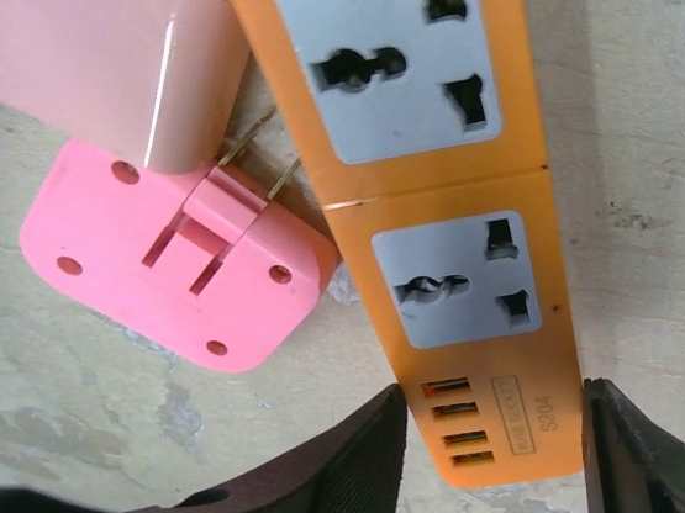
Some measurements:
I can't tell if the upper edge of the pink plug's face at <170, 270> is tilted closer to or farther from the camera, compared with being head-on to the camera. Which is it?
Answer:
Closer to the camera.
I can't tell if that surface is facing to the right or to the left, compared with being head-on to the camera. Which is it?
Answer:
To the left.
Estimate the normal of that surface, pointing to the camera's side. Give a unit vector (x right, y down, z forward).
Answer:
x=-0.25, y=0.52, z=-0.82
